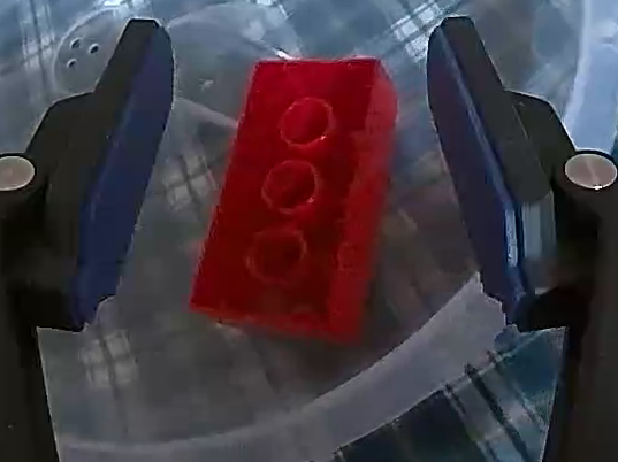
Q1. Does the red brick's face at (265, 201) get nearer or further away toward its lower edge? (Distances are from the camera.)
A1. Nearer

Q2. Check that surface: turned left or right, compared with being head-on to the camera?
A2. Left

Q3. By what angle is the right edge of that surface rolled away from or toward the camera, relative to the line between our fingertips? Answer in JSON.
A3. {"direction": "toward", "degrees": 20}

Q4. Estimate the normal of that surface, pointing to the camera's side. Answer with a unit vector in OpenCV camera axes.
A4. (-0.34, -0.28, -0.90)

